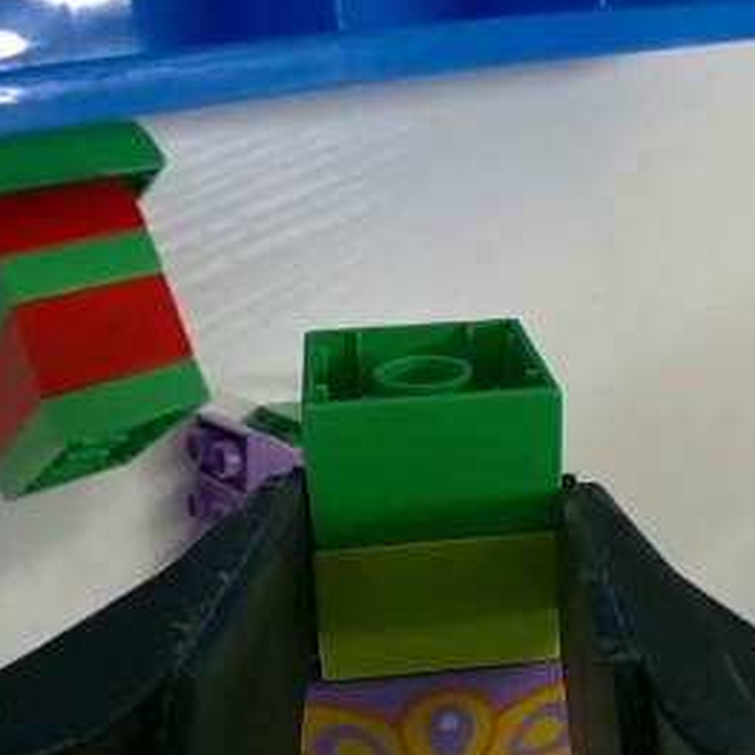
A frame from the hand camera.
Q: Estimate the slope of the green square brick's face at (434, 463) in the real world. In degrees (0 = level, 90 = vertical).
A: 32°
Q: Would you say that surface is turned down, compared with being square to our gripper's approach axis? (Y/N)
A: N
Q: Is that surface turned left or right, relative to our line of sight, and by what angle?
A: 5° right
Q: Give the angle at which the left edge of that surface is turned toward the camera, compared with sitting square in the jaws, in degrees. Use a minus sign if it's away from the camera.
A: 7
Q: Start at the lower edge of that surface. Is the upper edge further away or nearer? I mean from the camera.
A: Nearer
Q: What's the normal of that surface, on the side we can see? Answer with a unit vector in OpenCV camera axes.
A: (0.03, 0.28, -0.96)
